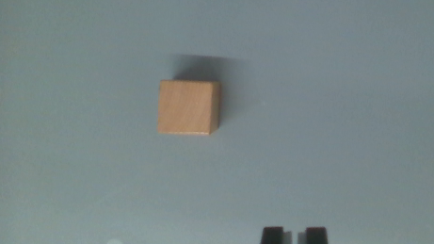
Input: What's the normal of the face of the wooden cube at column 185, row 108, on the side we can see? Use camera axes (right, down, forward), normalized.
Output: (-0.16, 0.09, -0.98)
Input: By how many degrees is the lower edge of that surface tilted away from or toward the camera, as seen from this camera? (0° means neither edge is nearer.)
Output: 4 degrees away from the camera
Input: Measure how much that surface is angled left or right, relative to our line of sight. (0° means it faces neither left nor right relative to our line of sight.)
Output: 12 degrees left
